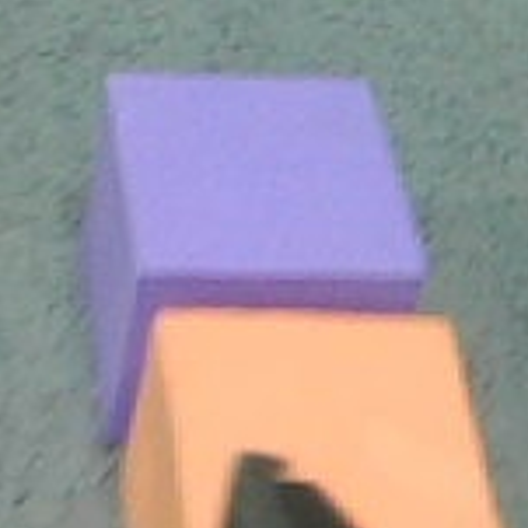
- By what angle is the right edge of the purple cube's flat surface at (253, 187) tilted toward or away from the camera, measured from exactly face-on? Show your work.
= Normal (right, down, forward): [0.17, -0.67, -0.72]
Result: 13 degrees away
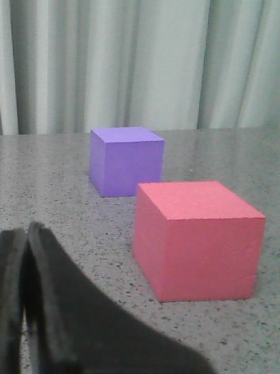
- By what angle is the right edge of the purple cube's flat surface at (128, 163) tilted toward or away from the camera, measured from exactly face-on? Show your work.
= Normal (right, down, forward): [0.33, 0.39, -0.86]
Result: 19 degrees away
